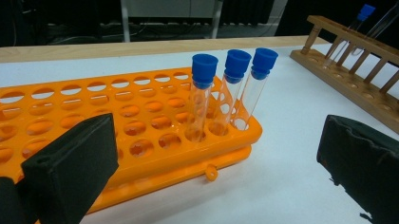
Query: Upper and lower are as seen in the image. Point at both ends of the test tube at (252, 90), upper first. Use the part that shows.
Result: (269, 49) and (236, 128)
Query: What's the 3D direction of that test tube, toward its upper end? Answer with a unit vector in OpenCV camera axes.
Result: [0.16, -0.74, -0.65]
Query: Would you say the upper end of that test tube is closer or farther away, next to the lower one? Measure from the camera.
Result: closer
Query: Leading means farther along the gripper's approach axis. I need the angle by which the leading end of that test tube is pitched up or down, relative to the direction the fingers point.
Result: down by 65 degrees
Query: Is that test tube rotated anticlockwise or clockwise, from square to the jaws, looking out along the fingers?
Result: clockwise
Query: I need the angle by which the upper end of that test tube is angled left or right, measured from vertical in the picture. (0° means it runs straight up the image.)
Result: right by 22 degrees
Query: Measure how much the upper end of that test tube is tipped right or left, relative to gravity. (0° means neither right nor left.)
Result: right by 1 degree
